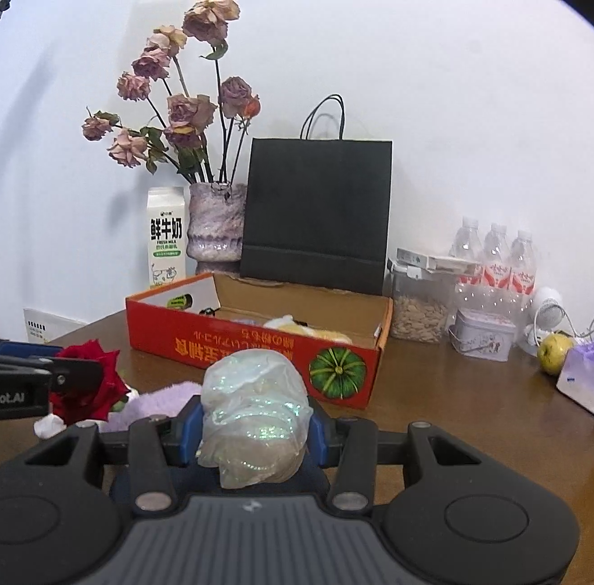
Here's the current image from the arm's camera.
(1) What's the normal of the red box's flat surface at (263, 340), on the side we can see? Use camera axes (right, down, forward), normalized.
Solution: [-0.31, 0.24, -0.92]
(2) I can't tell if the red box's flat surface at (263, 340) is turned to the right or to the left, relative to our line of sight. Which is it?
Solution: left
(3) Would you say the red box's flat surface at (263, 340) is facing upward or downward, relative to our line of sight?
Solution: down
